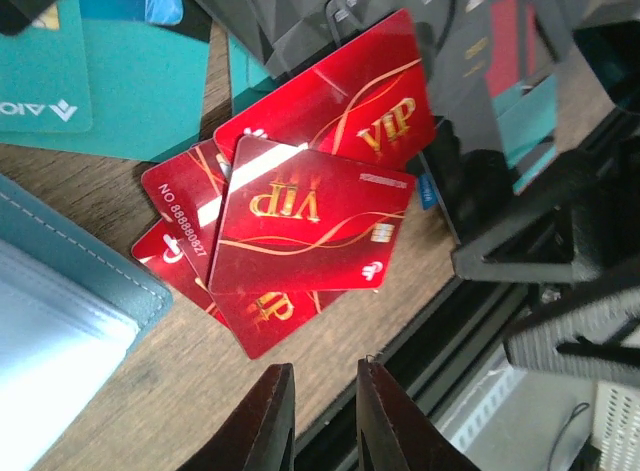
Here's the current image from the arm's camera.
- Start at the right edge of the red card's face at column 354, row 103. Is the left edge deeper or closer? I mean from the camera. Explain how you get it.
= Normal (right, down, forward): [0.56, 0.32, -0.76]
Result: closer
